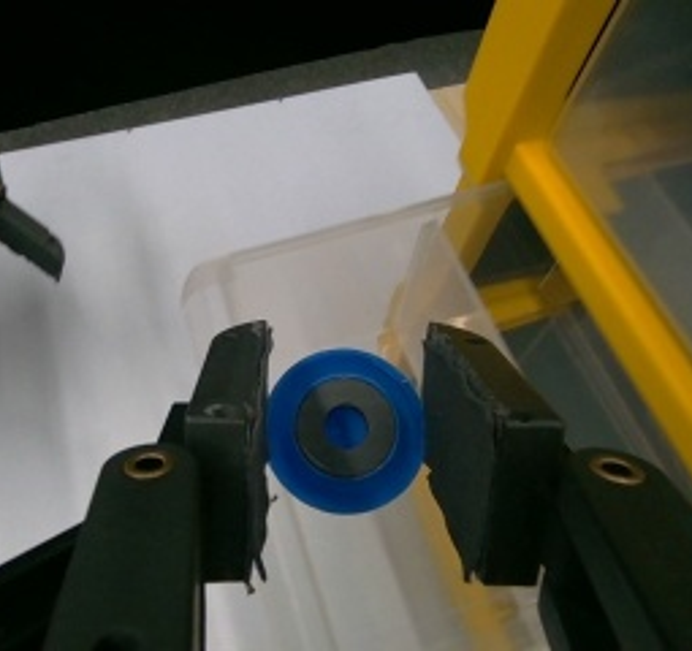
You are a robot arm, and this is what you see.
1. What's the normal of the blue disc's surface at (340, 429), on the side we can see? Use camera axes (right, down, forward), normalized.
(0.00, -0.21, -0.98)
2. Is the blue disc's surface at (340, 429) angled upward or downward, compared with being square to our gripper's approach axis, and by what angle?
Up by 30°.
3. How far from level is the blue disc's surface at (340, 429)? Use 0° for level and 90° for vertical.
18°.
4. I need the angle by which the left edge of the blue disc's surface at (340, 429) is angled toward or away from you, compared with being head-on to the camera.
0°.
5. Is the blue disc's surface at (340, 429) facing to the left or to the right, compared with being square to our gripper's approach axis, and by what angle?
Left by 7°.
